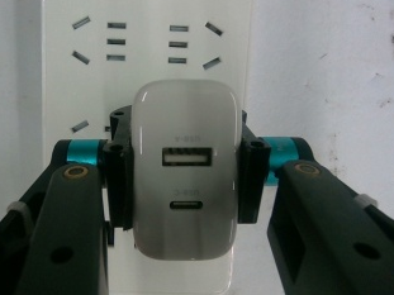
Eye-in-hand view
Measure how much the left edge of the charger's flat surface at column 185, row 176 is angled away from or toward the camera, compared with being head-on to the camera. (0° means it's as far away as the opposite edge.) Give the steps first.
Normal (right, down, forward): (0.16, 0.11, -0.98)
Result: Toward the camera by 7°
